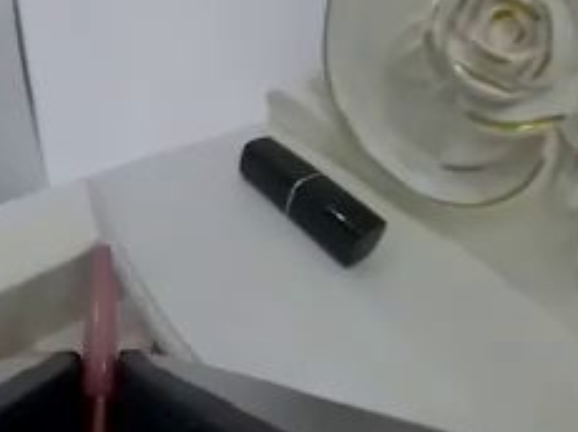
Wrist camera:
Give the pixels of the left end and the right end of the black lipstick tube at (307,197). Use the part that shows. (245,145) and (369,253)
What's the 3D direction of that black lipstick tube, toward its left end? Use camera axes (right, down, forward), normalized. (-0.66, -0.63, 0.40)
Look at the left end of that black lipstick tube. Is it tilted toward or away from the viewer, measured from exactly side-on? Away.
